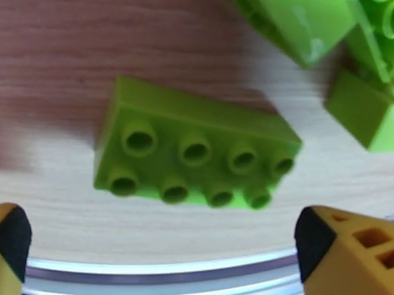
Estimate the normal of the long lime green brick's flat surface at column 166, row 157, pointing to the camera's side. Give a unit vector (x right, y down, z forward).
[0.23, 0.53, -0.82]
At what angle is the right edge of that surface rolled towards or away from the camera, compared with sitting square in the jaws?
7° away
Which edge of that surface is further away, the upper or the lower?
Lower
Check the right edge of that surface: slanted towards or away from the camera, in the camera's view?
Away
